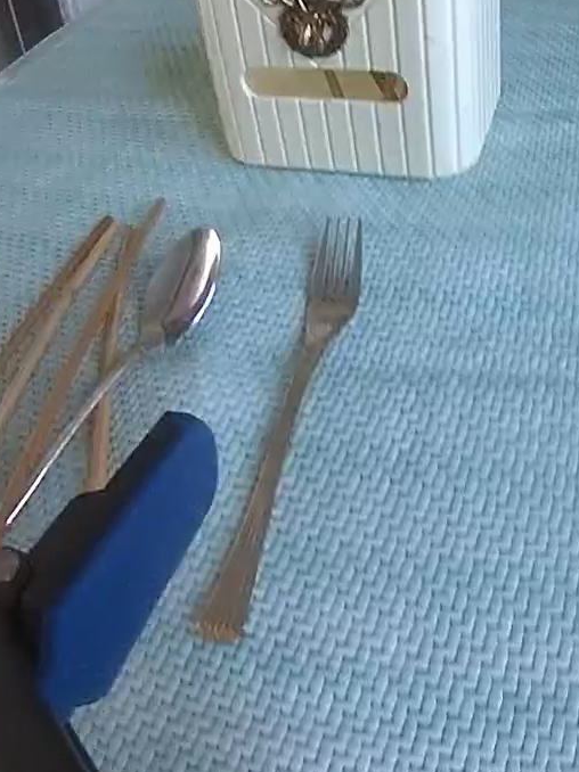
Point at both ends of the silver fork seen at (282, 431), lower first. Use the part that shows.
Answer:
(218, 642) and (357, 219)
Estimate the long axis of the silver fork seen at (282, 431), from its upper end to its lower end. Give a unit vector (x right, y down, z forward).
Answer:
x=-0.28, y=0.77, z=-0.57
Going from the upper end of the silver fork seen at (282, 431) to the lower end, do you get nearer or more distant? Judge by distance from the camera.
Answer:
Nearer.
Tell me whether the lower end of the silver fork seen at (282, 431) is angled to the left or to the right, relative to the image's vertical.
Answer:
To the left.
